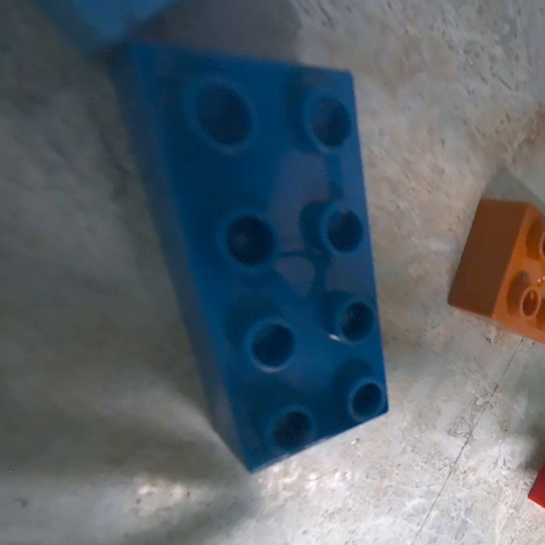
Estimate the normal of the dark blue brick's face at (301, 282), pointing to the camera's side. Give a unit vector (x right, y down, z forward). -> x=0.32, y=0.14, z=-0.94
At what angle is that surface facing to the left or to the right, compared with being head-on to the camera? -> Right by 22 deg.
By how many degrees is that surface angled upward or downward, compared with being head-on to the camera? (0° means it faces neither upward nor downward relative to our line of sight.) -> Down by 10 deg.
